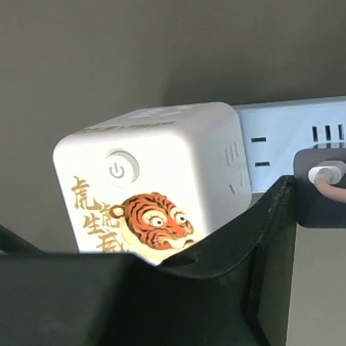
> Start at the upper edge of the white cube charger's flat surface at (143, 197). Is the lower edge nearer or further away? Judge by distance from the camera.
further away
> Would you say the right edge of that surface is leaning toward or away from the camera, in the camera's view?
toward
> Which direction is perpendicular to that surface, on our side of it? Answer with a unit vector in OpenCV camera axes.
[-0.39, 0.33, -0.86]
